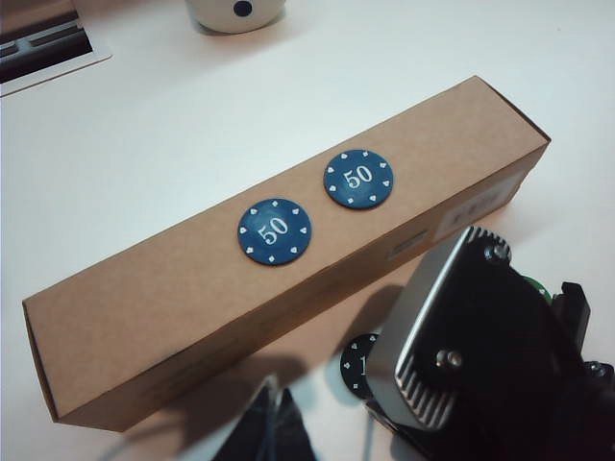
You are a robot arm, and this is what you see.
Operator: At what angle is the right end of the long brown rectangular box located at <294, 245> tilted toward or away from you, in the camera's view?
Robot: 13° away from me.
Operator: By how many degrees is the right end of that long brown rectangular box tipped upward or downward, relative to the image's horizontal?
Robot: 29° upward.
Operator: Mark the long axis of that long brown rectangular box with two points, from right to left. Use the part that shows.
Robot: <534, 112> and <36, 388>
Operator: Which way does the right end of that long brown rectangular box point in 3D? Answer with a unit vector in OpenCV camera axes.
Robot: [0.86, -0.47, 0.20]
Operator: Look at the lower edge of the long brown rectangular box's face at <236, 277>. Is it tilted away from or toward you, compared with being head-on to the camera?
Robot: Toward me.
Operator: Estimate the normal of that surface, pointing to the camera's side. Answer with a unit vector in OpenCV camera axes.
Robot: [-0.03, -0.44, -0.90]
